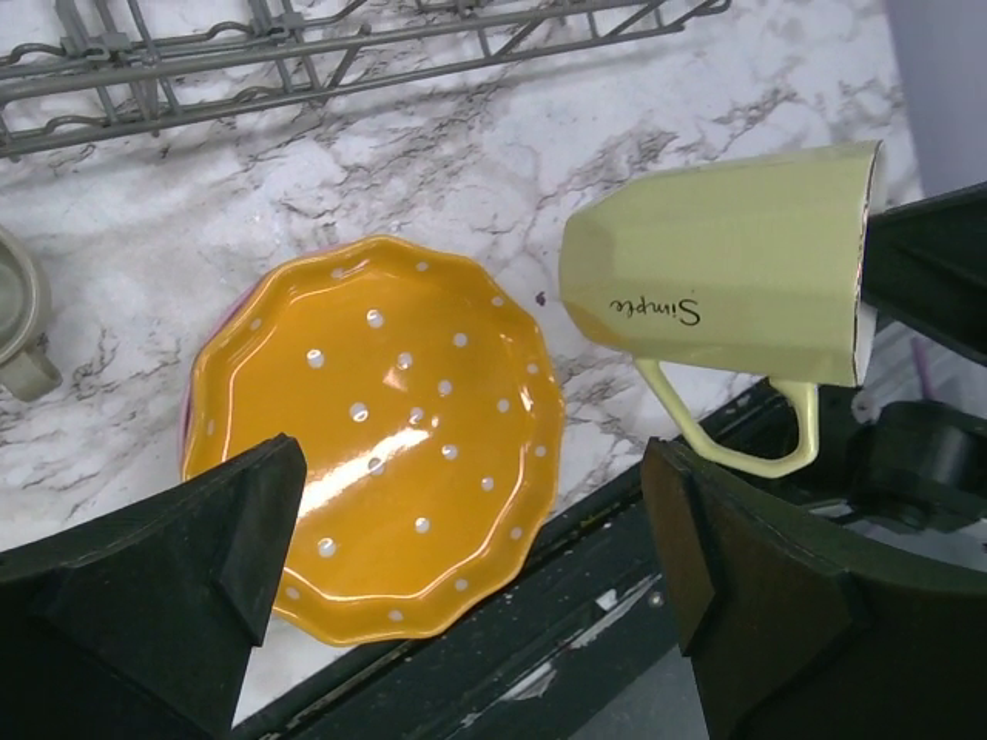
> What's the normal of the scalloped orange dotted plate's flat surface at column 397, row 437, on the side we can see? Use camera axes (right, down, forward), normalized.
x=0.53, y=-0.01, z=-0.85
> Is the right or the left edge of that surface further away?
right
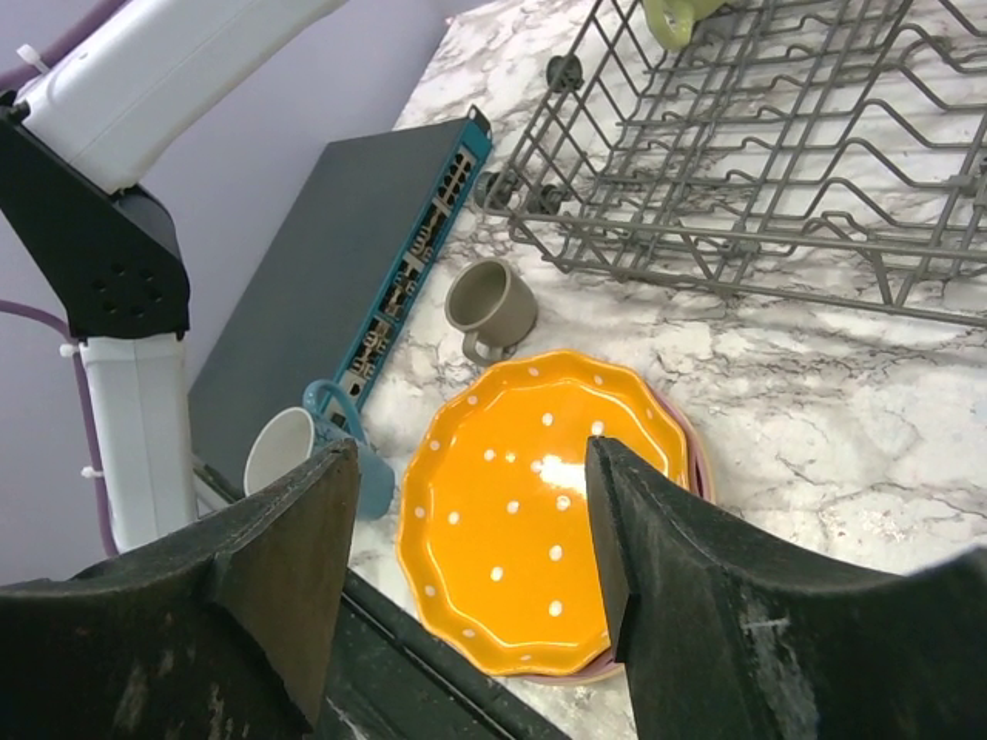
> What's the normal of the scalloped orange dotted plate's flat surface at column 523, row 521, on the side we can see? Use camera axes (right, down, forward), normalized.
x=-0.50, y=-0.39, z=-0.77
